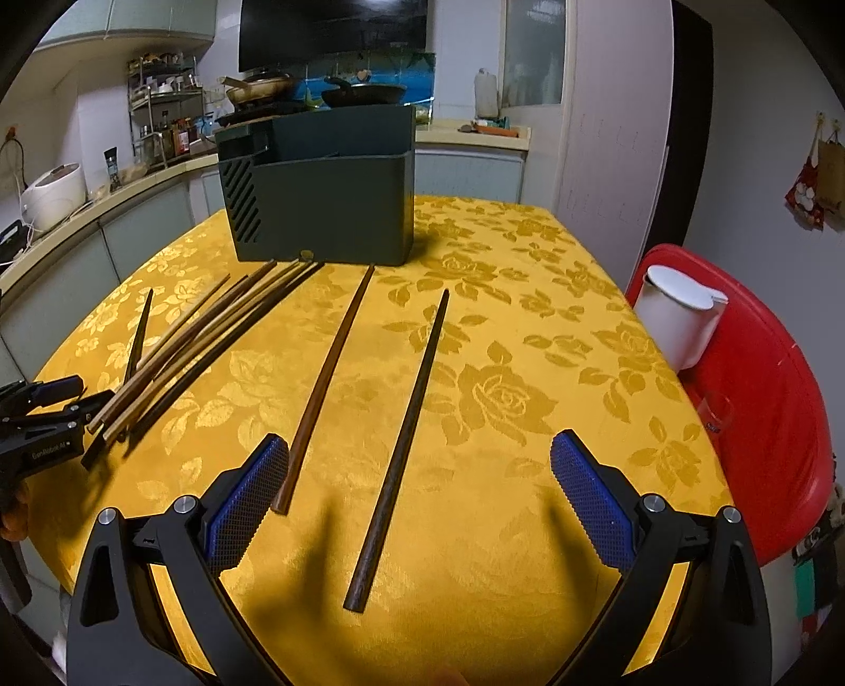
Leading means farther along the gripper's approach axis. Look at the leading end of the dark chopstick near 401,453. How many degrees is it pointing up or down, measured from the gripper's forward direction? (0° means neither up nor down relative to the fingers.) 24 degrees up.
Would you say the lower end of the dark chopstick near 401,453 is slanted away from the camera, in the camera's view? No.
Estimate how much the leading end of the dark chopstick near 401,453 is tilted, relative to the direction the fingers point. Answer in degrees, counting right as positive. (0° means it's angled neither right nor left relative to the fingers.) 13
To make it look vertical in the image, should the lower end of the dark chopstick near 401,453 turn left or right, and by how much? Turn it 16 degrees right.
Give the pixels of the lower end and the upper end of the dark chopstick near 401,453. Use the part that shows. 353,611 and 447,290
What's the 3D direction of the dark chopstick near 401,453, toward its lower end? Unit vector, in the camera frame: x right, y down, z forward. x=-0.20, y=0.61, z=-0.77
